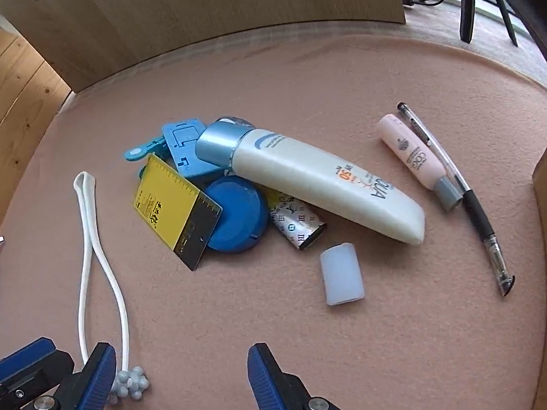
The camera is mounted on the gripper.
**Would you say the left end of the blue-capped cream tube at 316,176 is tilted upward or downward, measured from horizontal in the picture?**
up

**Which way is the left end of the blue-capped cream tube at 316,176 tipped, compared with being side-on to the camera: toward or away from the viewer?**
away

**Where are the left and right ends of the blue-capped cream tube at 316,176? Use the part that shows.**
198,135 and 425,234

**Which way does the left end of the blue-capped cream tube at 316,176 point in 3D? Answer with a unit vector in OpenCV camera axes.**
(-0.88, -0.38, 0.28)

